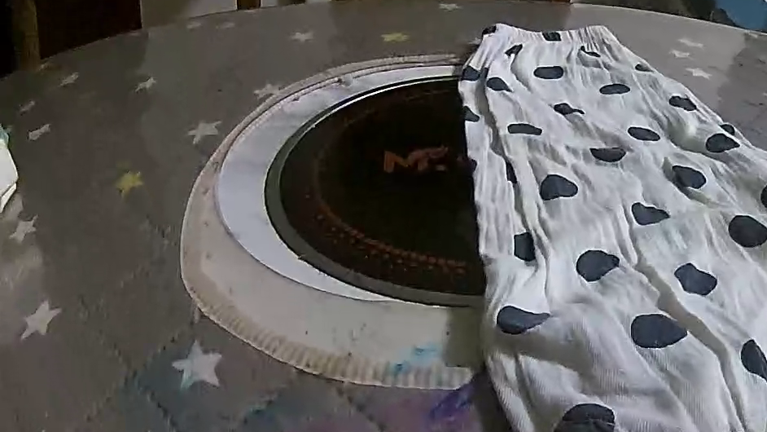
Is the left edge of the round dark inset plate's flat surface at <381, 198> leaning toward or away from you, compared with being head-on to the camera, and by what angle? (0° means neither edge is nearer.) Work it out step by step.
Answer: Normal (right, down, forward): x=-0.05, y=-0.82, z=-0.57
Result: 5° away.
